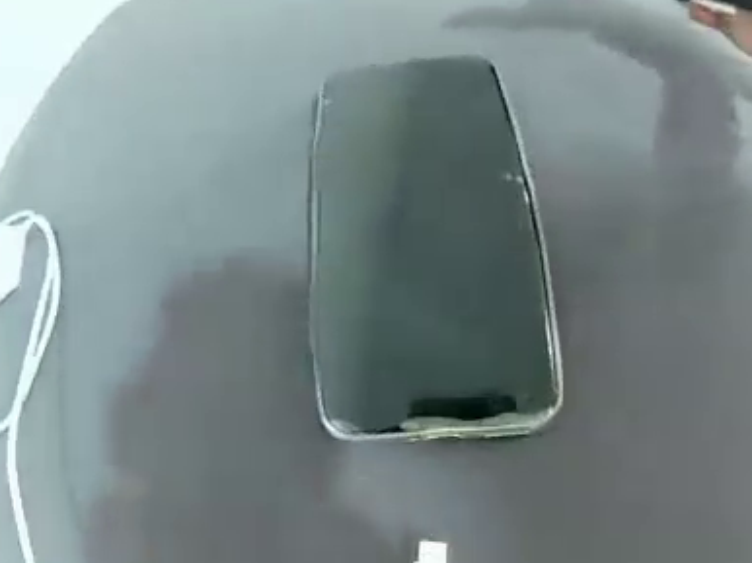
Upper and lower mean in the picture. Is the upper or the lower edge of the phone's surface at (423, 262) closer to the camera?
the lower edge
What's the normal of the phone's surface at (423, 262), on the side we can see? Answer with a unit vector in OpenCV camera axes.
[-0.18, -0.38, -0.91]
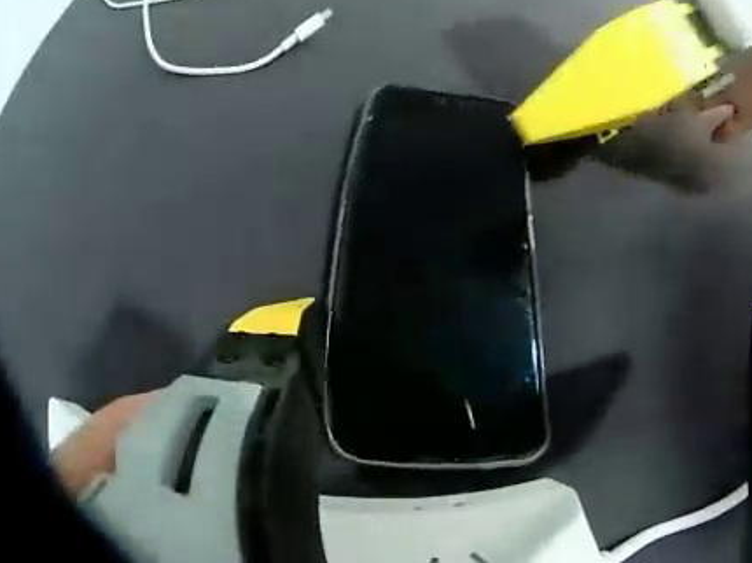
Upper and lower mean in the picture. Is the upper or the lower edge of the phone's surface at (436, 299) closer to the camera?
the lower edge
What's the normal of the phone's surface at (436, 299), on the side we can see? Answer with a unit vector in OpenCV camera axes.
[-0.05, -0.26, -0.97]
